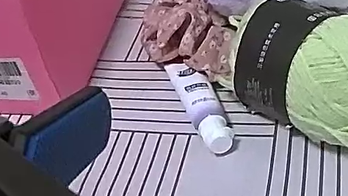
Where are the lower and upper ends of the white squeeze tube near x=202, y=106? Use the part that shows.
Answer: x=229, y=152 and x=175, y=60
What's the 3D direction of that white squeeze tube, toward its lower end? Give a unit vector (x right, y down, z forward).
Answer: (0.29, 0.57, -0.77)
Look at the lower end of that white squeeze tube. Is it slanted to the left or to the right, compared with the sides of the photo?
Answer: right
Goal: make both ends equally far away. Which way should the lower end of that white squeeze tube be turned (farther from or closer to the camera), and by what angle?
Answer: turn it farther from the camera by 48 degrees
